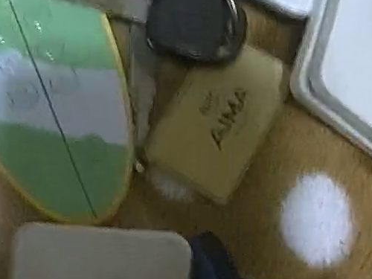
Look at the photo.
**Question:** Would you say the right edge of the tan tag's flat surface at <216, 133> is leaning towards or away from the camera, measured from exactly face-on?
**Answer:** away

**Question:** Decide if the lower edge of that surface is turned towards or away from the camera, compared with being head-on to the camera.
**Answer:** towards

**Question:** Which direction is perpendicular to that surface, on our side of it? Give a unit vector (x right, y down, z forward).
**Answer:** x=0.10, y=-0.23, z=-0.97

